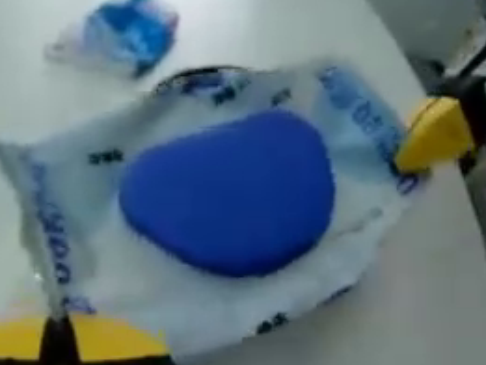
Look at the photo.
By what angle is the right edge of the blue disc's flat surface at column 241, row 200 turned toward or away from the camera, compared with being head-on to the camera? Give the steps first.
Normal (right, down, forward): [0.28, -0.55, -0.78]
Result: Away by 19 deg.

